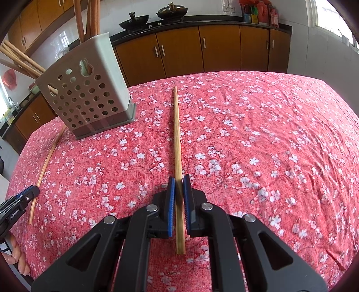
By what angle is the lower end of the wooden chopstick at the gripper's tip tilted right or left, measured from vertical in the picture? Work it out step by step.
Ends: lower (181, 254); upper (175, 85)
Result: 2 deg right
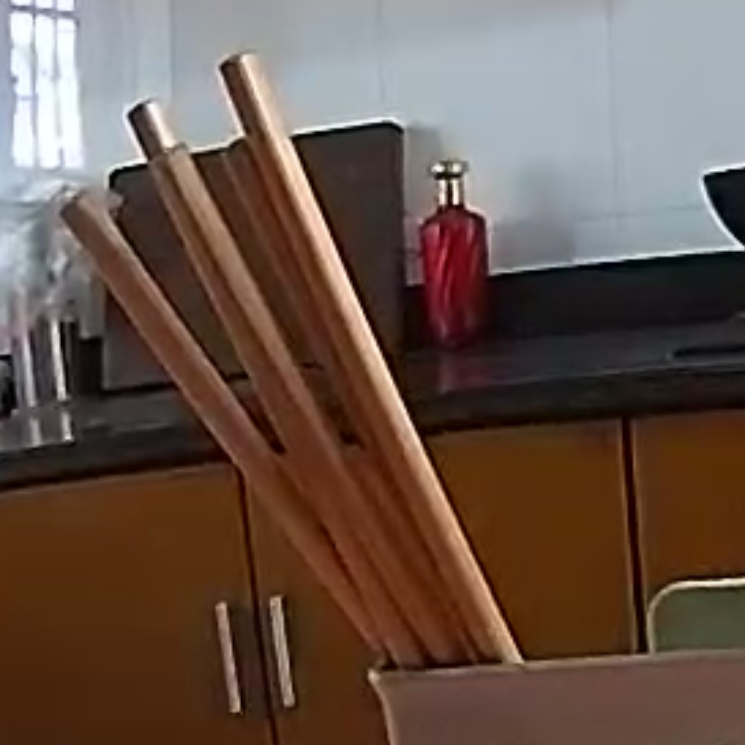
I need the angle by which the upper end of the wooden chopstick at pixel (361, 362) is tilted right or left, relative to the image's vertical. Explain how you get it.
Ends: upper (234, 54); lower (500, 668)
Result: 23 deg left
